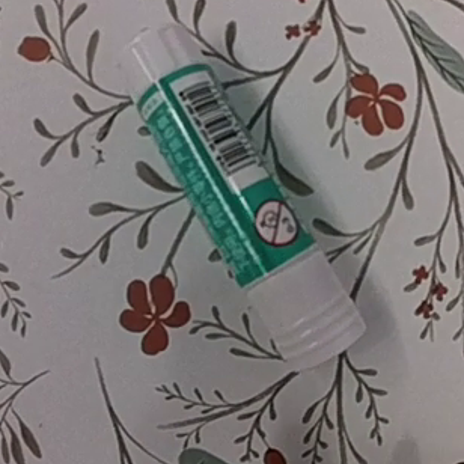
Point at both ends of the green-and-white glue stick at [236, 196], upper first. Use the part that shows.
[141, 34] and [334, 356]
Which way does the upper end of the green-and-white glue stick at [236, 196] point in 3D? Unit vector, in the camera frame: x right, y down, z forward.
x=-0.52, y=-0.85, z=0.02
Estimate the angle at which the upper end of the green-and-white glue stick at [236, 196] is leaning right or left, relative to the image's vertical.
31° left
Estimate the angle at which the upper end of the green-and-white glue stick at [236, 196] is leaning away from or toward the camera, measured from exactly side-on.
5° away
